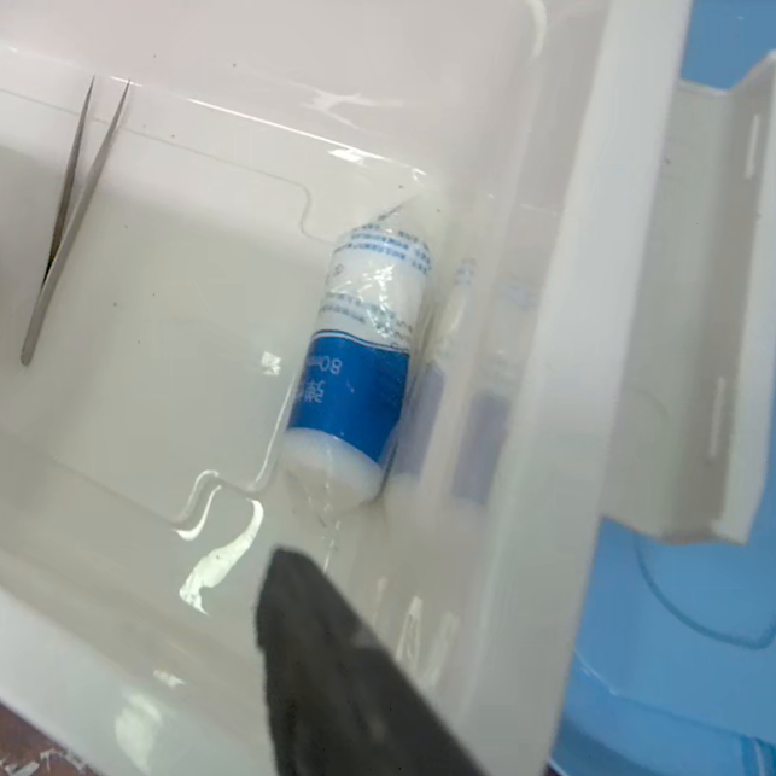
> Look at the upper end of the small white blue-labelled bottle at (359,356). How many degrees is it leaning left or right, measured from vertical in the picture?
14° right
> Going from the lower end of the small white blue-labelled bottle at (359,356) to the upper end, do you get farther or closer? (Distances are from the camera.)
Farther
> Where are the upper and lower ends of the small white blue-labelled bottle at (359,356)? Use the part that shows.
(397,208) and (319,511)
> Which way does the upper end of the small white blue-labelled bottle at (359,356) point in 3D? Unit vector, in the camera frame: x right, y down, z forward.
[0.27, -0.91, 0.31]
